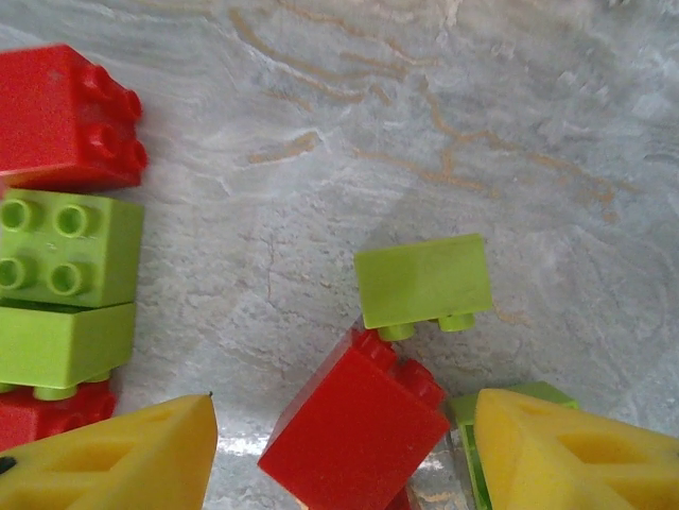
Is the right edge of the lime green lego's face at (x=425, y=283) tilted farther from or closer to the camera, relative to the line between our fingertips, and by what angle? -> 4 degrees closer
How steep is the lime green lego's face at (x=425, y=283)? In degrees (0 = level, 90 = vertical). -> 2 degrees
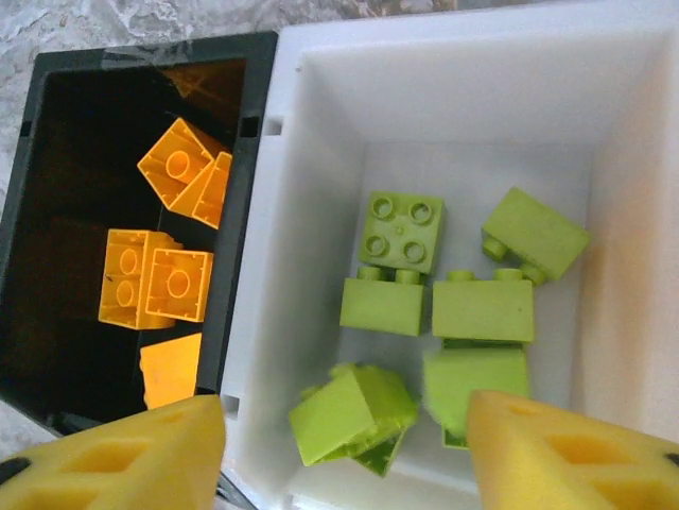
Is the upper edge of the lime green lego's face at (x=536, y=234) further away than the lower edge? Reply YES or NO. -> YES
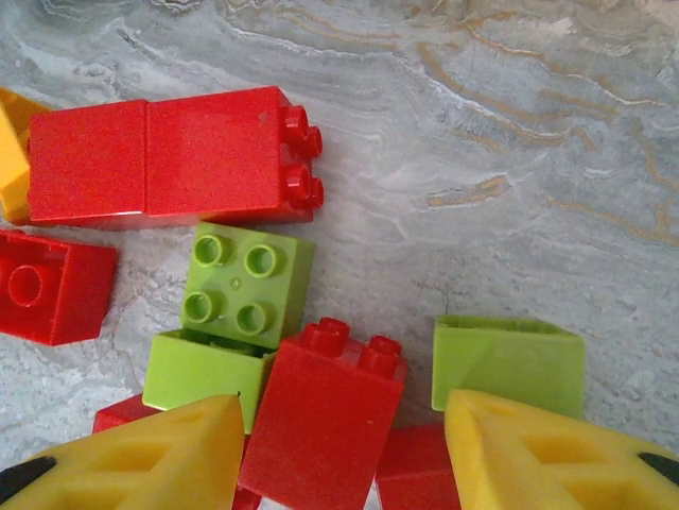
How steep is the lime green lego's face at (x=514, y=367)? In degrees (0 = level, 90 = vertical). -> 1 degree
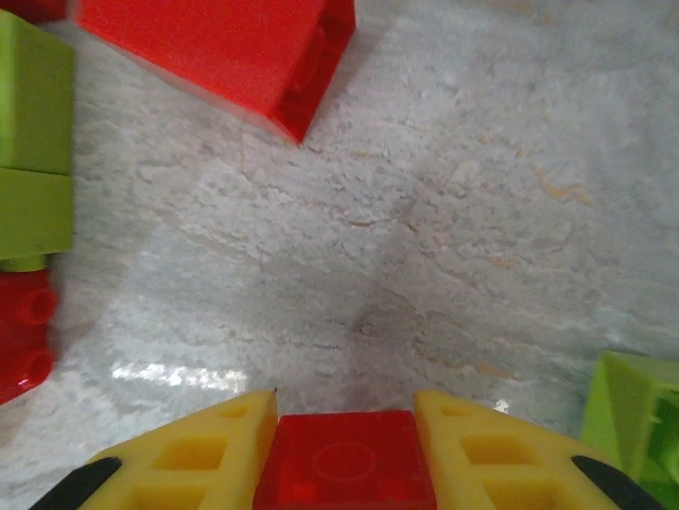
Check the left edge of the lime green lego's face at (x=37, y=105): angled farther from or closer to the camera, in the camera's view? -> Closer
